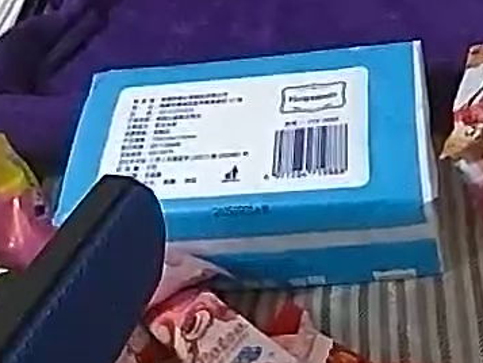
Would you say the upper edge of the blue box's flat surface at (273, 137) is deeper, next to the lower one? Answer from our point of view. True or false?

True

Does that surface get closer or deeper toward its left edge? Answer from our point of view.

Deeper

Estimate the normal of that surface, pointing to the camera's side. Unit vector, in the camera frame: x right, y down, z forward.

x=-0.26, y=-0.60, z=-0.76

